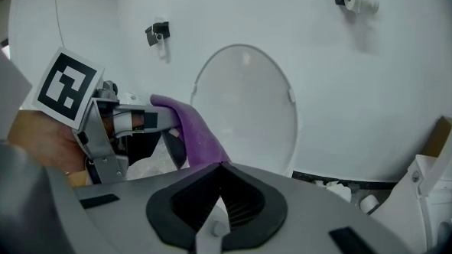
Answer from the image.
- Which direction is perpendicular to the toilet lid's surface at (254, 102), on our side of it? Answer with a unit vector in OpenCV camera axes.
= (-0.52, 0.45, -0.73)
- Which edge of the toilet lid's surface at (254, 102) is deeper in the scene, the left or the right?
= left
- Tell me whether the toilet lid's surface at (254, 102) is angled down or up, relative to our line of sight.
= down
